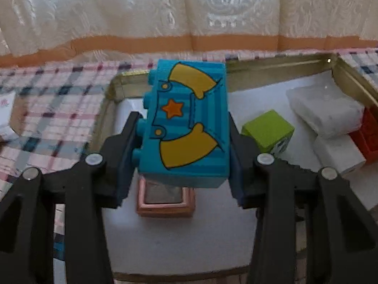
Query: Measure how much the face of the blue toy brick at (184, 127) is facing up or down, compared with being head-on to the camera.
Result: 25° up
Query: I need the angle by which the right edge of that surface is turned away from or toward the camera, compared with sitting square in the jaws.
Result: 1° toward the camera
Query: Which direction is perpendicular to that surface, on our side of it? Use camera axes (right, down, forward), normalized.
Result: x=0.04, y=-0.36, z=-0.93
